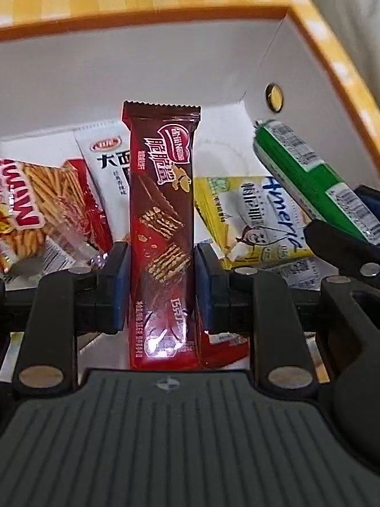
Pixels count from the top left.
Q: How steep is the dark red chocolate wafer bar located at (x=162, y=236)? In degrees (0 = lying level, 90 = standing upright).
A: 4 degrees.
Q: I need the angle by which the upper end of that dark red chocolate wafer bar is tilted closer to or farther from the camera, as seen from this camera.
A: Farther from the camera by 16 degrees.
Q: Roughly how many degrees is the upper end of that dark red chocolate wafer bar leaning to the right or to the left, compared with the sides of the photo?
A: To the left by 1 degree.
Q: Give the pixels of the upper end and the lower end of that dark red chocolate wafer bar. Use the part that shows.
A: (x=160, y=101) and (x=164, y=370)
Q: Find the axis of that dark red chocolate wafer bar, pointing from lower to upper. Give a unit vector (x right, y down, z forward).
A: [-0.04, -0.98, 0.20]
